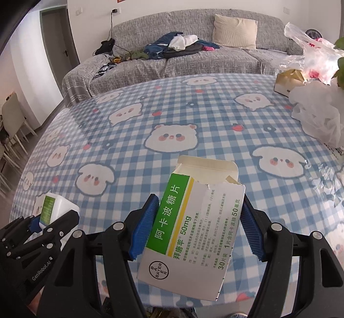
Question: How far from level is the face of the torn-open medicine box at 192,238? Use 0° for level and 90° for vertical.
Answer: 8°.

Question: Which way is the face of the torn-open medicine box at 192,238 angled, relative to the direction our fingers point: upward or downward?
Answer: Up.

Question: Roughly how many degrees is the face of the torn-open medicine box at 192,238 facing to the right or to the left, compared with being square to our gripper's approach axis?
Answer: Left by 4°.

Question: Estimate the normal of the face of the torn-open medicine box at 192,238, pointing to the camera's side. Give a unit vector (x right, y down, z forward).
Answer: [-0.21, -0.50, -0.84]

